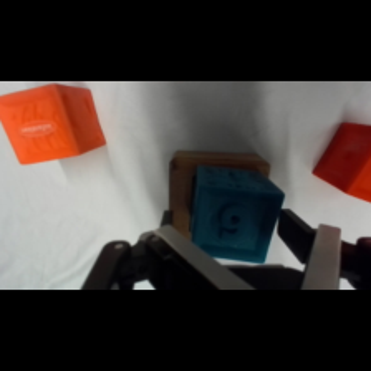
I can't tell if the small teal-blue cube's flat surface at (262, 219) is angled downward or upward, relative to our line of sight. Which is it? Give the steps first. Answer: Normal (right, down, forward): x=-0.10, y=0.30, z=-0.95
Result: Downward.
